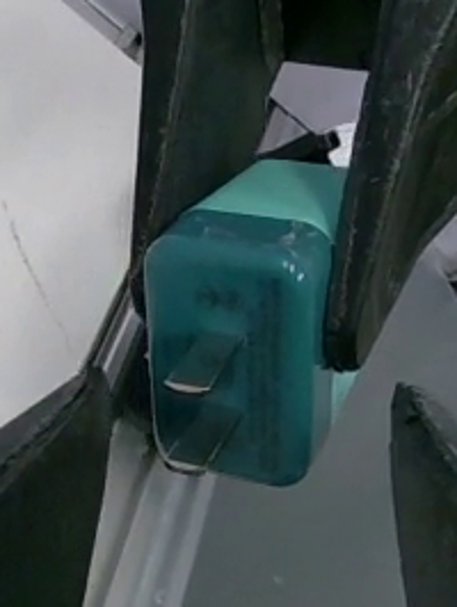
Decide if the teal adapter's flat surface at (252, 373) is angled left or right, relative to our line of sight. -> Left
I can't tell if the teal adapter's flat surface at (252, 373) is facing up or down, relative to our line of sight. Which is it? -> Down
